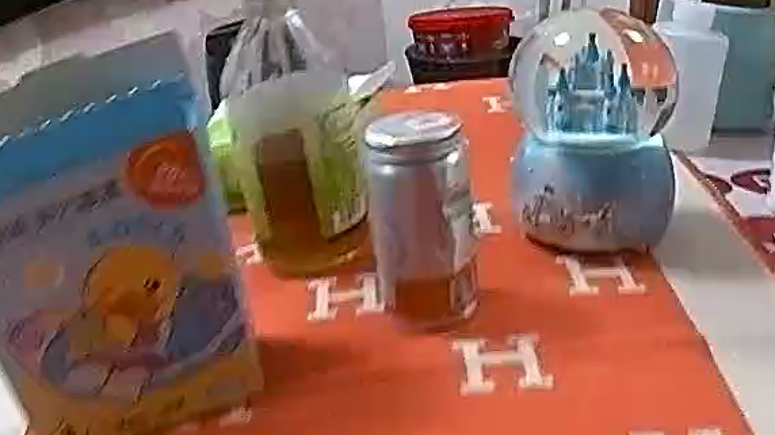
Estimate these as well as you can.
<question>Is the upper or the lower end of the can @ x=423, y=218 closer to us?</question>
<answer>the upper end</answer>
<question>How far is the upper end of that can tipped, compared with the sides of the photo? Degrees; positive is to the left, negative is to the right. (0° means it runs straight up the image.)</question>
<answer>6</answer>
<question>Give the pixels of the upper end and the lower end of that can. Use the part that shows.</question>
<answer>x=412, y=110 and x=434, y=326</answer>
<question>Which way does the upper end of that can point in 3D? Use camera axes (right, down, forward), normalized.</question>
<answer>[-0.13, -0.92, -0.37]</answer>
